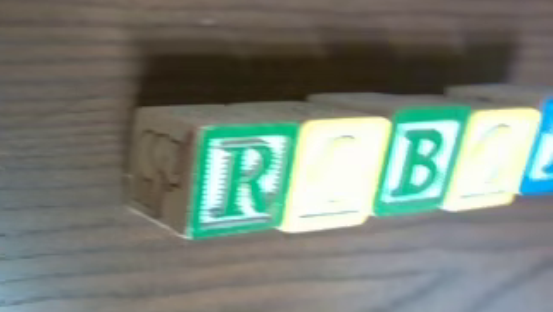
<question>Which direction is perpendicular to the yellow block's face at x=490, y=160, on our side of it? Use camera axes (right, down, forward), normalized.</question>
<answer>x=0.66, y=0.24, z=-0.71</answer>
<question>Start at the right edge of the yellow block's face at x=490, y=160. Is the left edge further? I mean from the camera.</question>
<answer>No</answer>
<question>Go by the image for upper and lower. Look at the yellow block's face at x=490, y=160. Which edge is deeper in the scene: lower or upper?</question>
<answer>The lower edge</answer>
